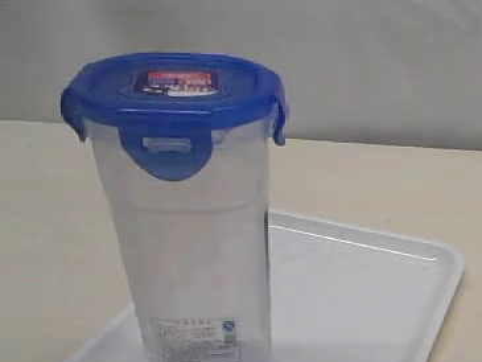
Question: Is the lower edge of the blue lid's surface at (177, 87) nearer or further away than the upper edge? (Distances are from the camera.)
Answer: nearer

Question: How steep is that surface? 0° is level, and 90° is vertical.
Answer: 1°

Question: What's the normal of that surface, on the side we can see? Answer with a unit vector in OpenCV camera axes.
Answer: x=-0.05, y=-0.90, z=-0.42

